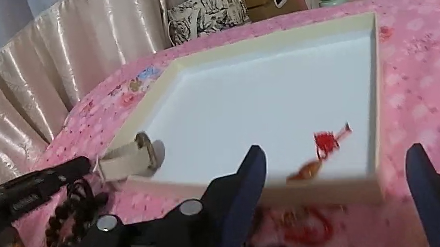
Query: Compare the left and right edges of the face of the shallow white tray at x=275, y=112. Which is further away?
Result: left
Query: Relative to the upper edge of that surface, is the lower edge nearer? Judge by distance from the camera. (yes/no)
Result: yes
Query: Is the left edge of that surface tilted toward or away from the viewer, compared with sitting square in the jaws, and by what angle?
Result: 16 degrees away
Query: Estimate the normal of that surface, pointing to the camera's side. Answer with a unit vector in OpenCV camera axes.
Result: x=-0.49, y=-0.69, z=-0.53
